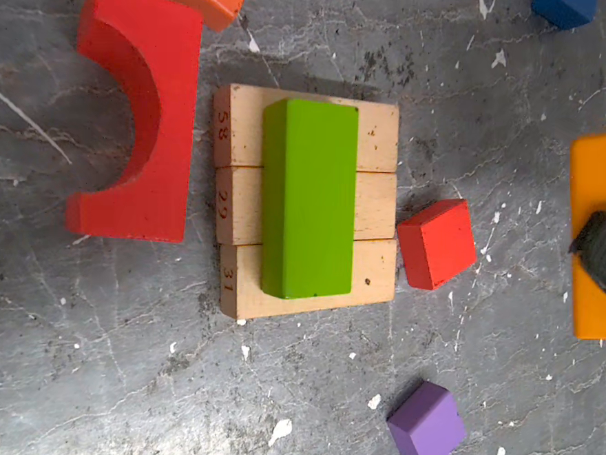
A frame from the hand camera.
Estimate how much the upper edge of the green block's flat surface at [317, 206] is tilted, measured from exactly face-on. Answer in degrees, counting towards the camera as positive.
0
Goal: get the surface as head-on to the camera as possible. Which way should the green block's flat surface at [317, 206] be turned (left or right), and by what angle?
Turn it 35 degrees left
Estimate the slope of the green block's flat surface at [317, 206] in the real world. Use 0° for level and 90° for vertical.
1 degree
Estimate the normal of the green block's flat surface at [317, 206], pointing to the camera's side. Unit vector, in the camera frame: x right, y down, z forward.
(0.55, 0.04, -0.84)
